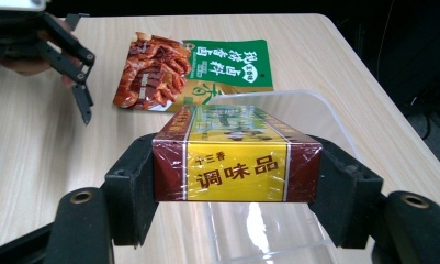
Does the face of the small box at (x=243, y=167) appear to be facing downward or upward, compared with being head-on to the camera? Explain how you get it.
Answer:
Normal (right, down, forward): (0.07, 0.22, -0.97)
Result: Down.
